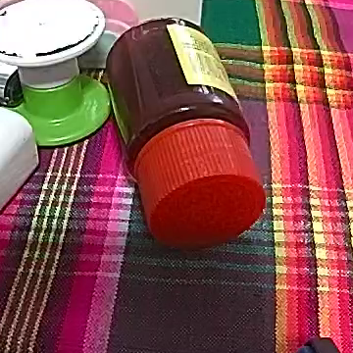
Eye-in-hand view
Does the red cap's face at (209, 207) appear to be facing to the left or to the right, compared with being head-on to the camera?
right
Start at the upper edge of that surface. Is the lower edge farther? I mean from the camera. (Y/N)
Y
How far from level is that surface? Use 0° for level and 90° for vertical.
88°
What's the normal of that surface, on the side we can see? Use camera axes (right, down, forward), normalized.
[0.20, 0.69, -0.70]
